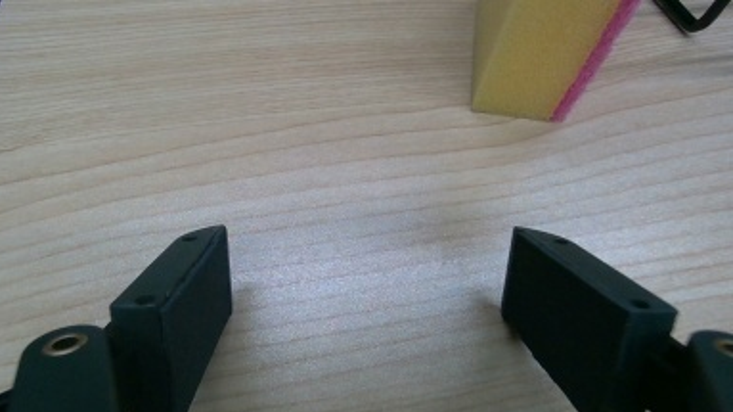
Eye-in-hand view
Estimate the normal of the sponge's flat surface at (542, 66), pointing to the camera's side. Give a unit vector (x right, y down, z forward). [-0.17, 0.82, -0.54]
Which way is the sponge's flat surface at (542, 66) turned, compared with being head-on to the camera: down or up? down
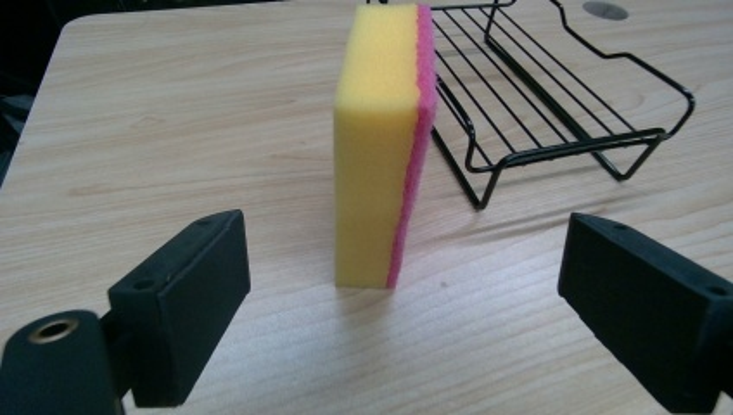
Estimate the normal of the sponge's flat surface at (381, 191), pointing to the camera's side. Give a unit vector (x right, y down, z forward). [-0.06, 0.77, -0.63]
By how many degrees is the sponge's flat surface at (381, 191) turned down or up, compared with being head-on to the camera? 48 deg down
